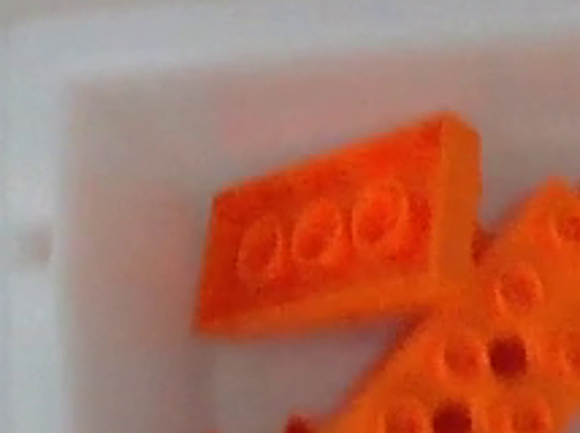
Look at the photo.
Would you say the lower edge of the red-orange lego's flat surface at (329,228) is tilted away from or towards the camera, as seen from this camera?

Towards the camera

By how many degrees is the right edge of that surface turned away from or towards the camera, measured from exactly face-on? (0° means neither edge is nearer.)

Towards the camera by 37 degrees

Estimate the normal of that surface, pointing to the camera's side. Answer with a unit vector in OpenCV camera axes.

(-0.63, -0.12, -0.77)

